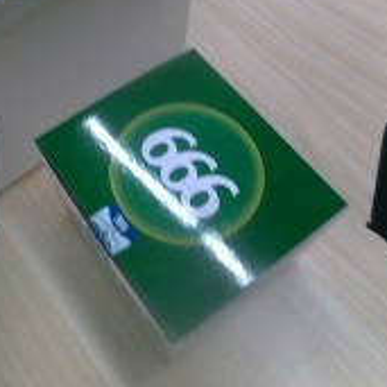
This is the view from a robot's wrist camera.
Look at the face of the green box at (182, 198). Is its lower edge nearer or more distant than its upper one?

Nearer.

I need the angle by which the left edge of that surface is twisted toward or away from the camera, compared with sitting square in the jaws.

Away by 2 degrees.

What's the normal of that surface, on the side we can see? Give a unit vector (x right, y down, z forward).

(0.06, -0.37, -0.93)

